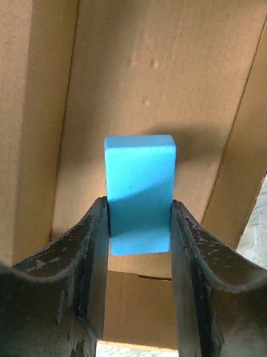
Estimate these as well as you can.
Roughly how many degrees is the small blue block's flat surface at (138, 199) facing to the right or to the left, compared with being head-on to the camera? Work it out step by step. Normal (right, down, forward): x=0.03, y=0.49, z=-0.87
Result: 3° to the right
